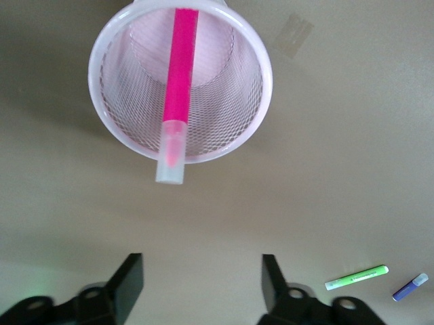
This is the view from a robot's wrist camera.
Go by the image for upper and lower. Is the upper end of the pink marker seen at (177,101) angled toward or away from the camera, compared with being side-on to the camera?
away
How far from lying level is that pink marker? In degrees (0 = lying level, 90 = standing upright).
47°
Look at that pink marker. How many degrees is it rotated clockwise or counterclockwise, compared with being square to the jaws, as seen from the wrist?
6° clockwise
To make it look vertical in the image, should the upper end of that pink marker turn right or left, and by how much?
turn it 6° left
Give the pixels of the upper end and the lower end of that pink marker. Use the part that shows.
(187,8) and (169,183)
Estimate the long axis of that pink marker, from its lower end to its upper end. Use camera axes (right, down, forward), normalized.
x=0.09, y=-0.99, z=0.10
